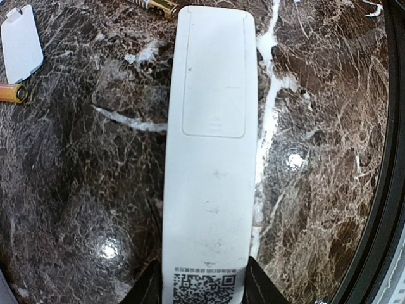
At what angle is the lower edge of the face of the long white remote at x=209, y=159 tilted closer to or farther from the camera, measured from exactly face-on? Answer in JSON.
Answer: {"direction": "none", "degrees": 0}
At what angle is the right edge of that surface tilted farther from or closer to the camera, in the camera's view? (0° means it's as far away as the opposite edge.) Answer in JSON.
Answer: {"direction": "farther", "degrees": 5}
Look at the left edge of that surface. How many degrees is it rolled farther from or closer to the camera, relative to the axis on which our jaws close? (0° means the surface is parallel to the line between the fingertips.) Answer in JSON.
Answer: {"direction": "closer", "degrees": 3}
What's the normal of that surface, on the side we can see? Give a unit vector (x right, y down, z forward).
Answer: (0.06, -0.04, -1.00)
